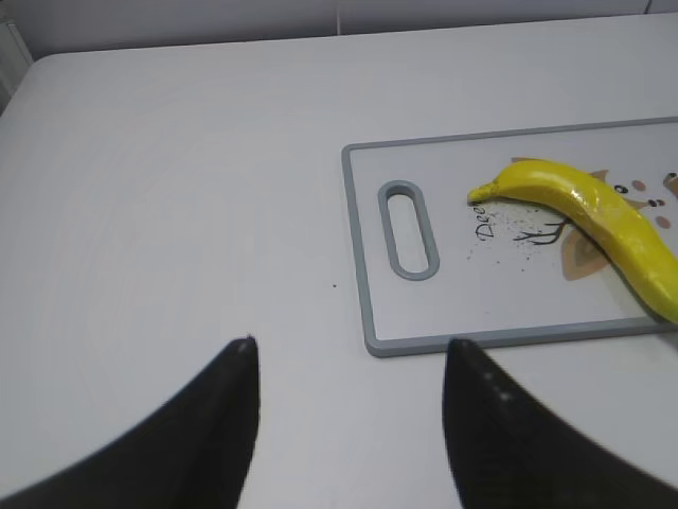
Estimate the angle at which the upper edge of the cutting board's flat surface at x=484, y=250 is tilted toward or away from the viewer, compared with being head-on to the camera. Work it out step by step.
Normal (right, down, forward): [-0.06, -0.63, -0.78]
Result: 40 deg away
